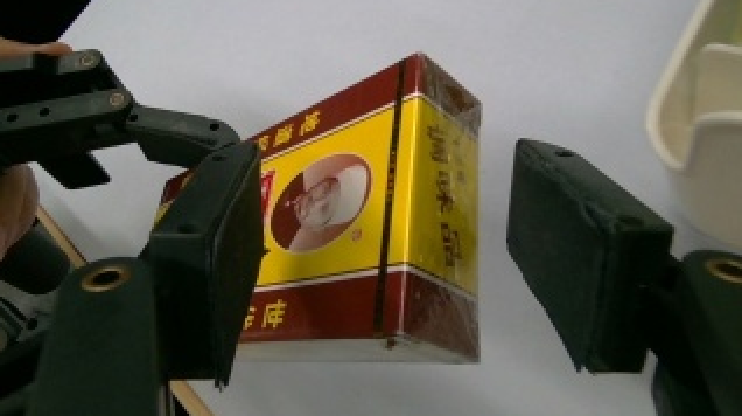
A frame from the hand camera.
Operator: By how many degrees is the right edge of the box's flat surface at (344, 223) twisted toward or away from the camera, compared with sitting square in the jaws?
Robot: Toward the camera by 43 deg
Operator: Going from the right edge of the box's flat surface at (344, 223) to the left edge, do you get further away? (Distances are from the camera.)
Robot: Yes
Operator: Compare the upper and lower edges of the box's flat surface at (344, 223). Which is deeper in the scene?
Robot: The upper edge
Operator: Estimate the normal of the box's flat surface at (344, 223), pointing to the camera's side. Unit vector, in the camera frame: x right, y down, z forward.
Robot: (-0.64, -0.34, -0.69)
